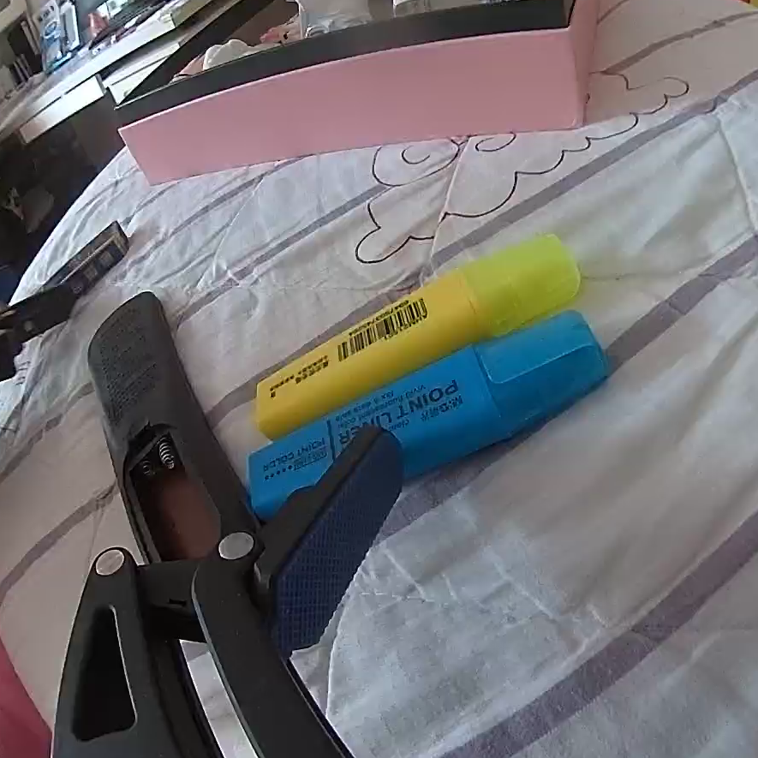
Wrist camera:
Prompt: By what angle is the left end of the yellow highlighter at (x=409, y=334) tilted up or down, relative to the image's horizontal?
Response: 26 deg down.

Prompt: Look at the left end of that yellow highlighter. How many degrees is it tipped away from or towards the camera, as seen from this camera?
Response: 11 deg away.

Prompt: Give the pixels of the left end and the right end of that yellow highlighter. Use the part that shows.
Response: (x=251, y=414) and (x=572, y=256)

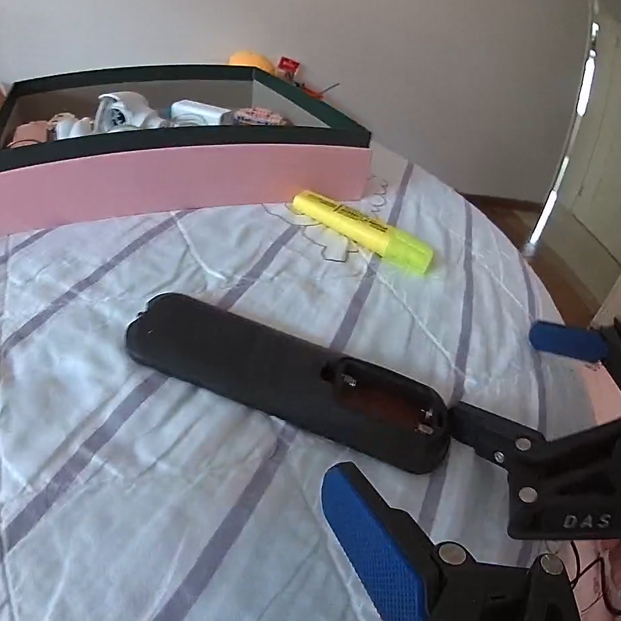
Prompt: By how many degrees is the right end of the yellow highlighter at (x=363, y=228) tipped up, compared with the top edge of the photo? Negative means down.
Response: -27

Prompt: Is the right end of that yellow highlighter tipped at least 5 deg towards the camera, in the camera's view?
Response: Yes.

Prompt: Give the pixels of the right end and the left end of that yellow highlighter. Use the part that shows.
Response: (x=429, y=265) and (x=294, y=196)

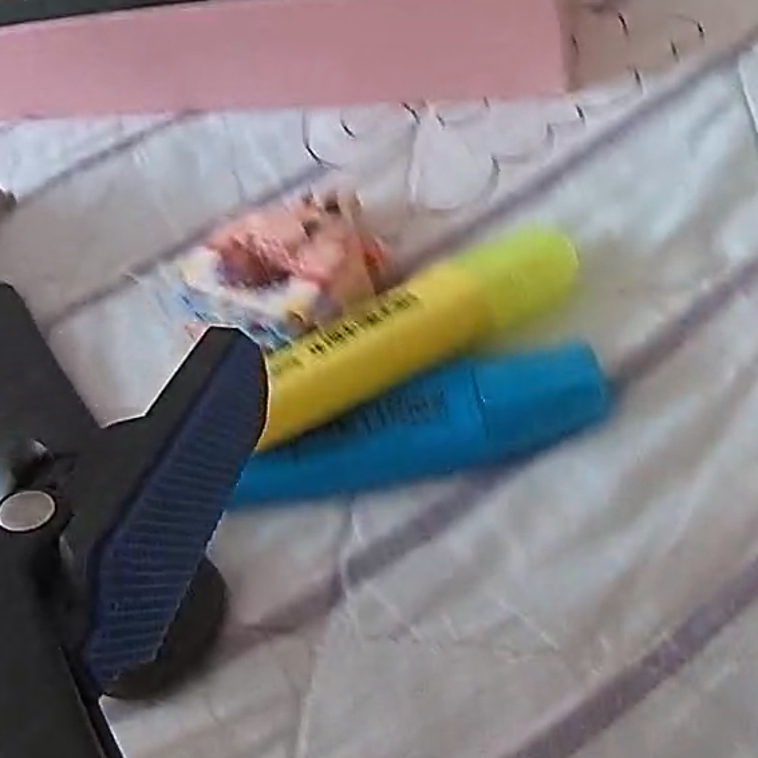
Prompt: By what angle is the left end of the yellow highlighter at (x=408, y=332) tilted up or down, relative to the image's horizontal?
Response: 27 deg down.

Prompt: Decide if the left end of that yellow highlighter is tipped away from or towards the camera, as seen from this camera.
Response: Towards.

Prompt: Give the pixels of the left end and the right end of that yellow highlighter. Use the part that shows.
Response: (x=239, y=415) and (x=576, y=245)

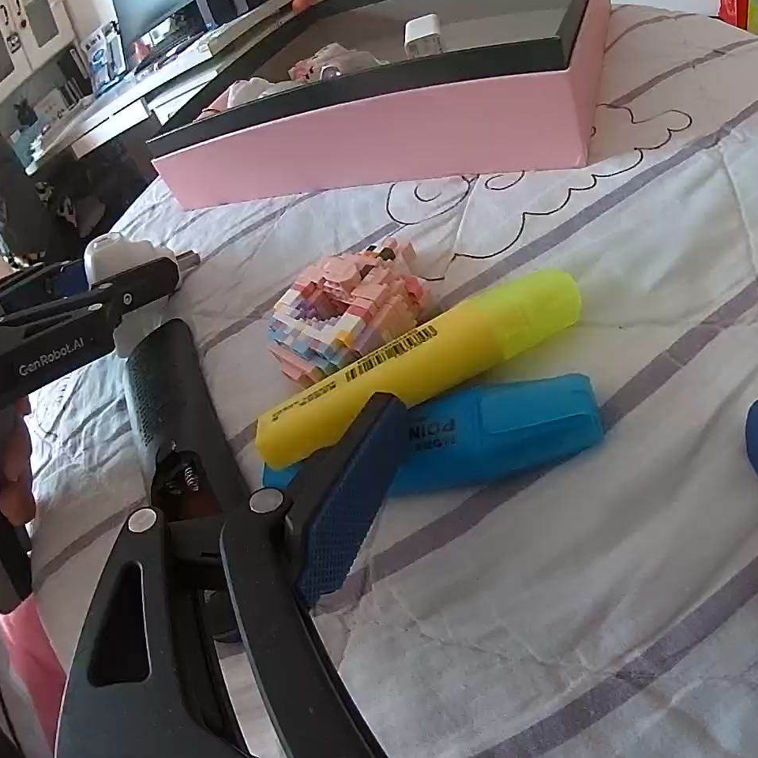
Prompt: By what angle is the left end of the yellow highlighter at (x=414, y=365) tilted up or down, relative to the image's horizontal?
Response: 26 deg down.

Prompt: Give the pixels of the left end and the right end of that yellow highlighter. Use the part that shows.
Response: (x=253, y=442) and (x=577, y=286)

